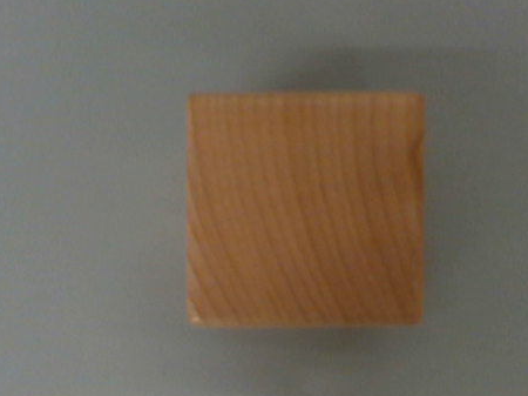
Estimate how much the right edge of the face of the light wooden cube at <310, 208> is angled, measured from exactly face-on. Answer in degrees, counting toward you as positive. -4
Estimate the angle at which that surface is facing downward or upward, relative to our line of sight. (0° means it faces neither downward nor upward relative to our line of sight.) 3° upward.
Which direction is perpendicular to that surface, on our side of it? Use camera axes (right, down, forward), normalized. (0.00, -0.07, -1.00)
